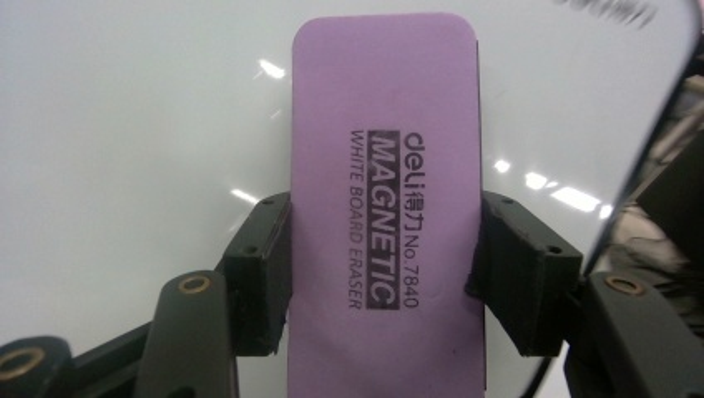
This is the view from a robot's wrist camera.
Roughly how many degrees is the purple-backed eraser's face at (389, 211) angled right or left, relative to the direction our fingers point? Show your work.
Normal (right, down, forward): x=-0.14, y=0.02, z=-0.99
Fingers: x=-0.01, y=-0.31, z=0.95
Result: 9 deg left

